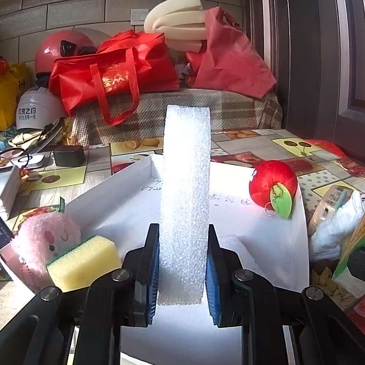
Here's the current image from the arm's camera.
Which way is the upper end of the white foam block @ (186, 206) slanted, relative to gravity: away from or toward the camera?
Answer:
away
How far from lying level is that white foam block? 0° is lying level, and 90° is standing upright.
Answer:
60°
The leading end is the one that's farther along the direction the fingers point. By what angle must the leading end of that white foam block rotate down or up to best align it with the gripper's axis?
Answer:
turn it down by 70°
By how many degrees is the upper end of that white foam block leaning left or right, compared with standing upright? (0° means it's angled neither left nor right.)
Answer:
right by 3°
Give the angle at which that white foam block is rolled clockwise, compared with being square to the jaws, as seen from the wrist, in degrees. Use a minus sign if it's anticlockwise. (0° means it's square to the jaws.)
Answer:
2
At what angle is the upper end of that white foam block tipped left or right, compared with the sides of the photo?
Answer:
right by 2°
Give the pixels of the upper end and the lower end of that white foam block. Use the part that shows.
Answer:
(190, 105) and (181, 305)
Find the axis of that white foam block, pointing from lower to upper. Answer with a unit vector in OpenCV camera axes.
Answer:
(0.04, -1.00, 0.07)
